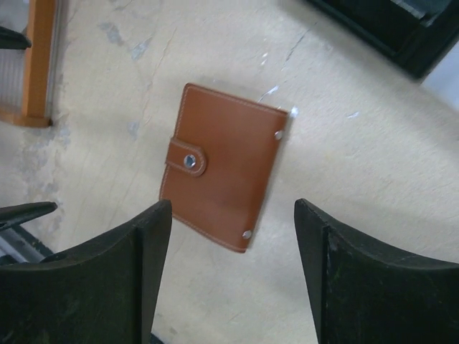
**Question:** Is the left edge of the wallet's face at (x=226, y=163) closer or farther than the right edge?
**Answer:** Farther.

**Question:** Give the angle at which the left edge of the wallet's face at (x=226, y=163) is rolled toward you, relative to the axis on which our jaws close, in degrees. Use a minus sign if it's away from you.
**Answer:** -26

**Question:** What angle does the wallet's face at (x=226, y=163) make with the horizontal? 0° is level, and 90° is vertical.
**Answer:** 3°.

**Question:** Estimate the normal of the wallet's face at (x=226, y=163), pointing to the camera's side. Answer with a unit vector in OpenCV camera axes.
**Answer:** (-0.46, 0.10, -0.88)

